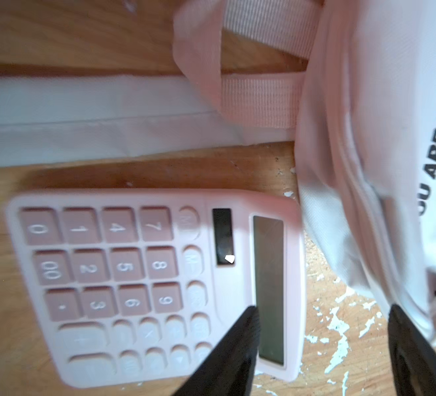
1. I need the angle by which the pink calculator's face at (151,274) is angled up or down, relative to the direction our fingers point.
up by 10°
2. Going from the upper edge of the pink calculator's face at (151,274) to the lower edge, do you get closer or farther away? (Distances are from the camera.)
farther away
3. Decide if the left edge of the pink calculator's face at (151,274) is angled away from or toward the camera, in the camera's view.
away from the camera
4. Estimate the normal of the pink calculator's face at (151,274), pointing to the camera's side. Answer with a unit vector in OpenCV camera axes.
[-0.27, 0.30, -0.91]
